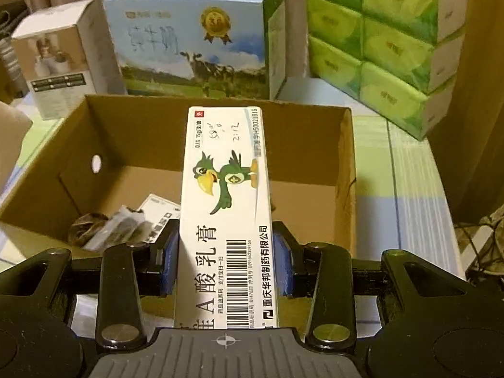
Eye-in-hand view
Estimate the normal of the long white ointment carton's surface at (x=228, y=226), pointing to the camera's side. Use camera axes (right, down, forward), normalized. (0.04, -0.49, -0.87)
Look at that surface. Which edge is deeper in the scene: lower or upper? The upper edge
